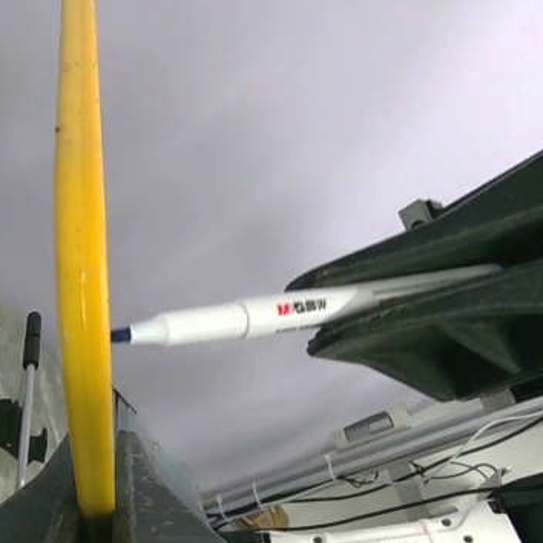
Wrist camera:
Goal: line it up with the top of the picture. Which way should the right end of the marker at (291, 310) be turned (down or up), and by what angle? turn it 11 deg down
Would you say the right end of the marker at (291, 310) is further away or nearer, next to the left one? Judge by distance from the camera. further away
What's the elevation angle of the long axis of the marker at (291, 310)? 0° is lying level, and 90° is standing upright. 48 deg
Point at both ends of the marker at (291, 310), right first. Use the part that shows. (499, 270) and (111, 344)
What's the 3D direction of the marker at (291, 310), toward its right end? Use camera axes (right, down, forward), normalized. x=0.83, y=-0.12, z=0.55
